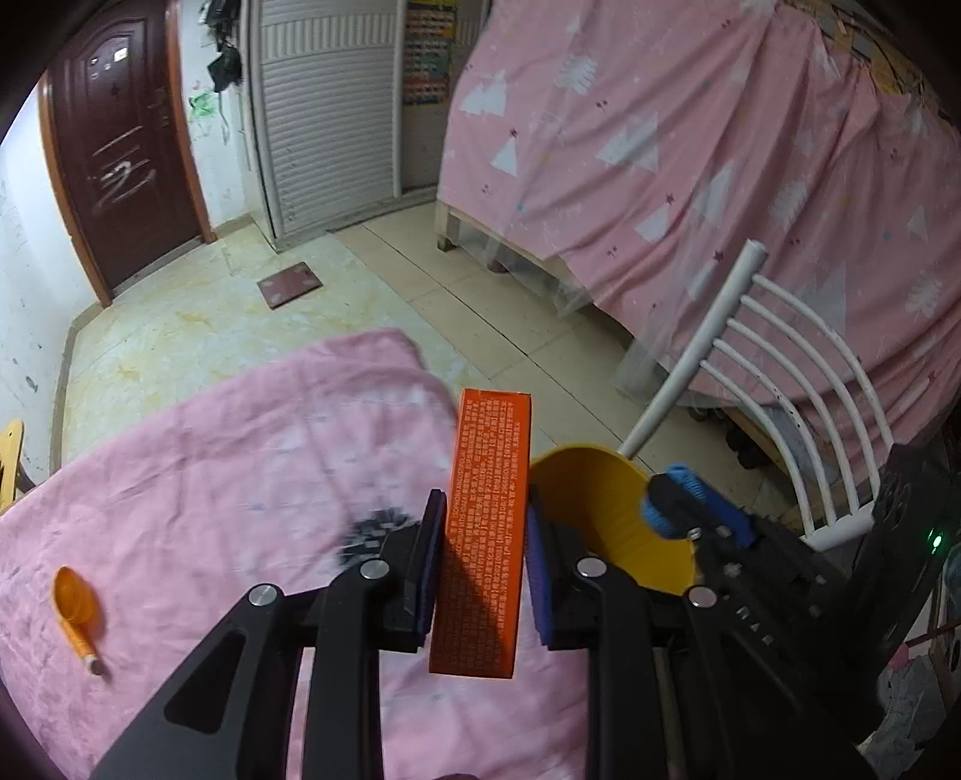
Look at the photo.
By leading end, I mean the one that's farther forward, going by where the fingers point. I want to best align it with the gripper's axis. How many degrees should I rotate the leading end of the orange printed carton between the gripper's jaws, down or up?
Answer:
Turn it down by 47°.
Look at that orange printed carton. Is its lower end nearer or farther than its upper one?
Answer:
Nearer.
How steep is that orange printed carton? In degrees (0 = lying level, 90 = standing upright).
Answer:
7°.
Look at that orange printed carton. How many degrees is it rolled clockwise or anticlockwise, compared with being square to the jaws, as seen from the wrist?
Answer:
Clockwise by 9°.
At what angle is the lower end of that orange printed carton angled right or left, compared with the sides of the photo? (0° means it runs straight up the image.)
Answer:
Left by 7°.
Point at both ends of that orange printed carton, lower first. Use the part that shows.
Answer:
x=466, y=677 and x=500, y=391
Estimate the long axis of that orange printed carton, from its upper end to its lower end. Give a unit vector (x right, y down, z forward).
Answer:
x=-0.12, y=0.85, z=-0.51
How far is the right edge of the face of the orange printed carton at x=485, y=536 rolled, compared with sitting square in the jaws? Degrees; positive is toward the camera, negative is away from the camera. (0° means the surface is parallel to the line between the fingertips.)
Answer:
-2
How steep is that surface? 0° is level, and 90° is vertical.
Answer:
7°.
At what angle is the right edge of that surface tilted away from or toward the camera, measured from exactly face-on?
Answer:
Away by 3°.
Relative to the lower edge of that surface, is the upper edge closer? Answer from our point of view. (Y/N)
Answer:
N
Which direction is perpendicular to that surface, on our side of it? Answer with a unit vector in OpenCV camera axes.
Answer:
x=0.04, y=-0.51, z=-0.86
